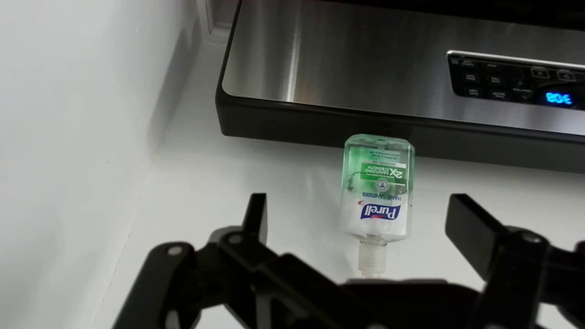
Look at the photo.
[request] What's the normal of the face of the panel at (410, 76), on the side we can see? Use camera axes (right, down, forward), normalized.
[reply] (0.08, -0.46, -0.89)
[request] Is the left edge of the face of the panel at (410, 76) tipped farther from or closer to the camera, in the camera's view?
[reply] closer
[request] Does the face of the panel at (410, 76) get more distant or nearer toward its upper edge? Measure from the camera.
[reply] more distant
